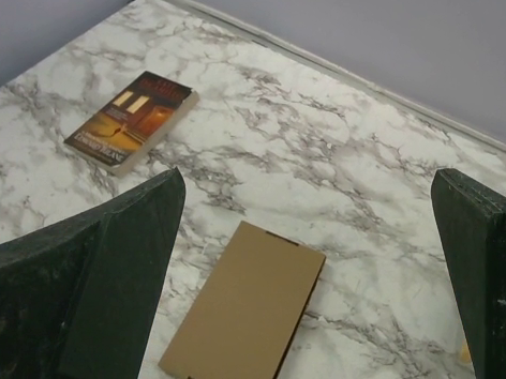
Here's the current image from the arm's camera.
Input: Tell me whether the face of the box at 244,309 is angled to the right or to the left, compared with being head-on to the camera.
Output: Left
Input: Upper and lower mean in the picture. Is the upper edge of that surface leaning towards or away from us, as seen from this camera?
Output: Away
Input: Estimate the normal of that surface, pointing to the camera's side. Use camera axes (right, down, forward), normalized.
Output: x=-0.12, y=-0.50, z=-0.86
